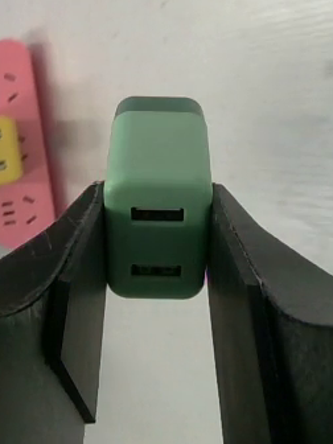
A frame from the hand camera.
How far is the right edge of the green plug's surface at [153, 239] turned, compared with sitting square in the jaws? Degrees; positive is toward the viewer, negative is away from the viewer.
1
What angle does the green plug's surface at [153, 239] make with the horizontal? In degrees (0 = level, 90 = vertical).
47 degrees
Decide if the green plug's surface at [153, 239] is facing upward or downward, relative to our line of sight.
down
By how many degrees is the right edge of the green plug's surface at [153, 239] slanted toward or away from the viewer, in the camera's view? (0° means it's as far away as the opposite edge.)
2 degrees toward
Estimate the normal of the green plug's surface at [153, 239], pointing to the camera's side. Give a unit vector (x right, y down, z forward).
x=-0.01, y=0.54, z=-0.84
